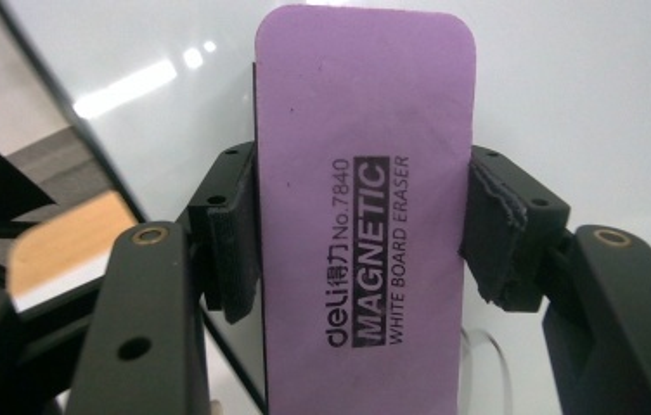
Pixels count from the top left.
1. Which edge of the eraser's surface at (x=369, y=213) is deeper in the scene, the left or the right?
the right edge
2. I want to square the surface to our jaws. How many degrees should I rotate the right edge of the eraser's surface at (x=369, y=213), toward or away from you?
turn it toward me by 8°
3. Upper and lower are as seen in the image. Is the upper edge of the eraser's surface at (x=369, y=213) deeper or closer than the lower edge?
closer
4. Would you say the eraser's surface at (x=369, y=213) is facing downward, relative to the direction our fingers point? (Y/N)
N
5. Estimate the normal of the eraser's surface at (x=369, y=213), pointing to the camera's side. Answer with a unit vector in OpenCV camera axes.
x=0.12, y=0.15, z=-0.98
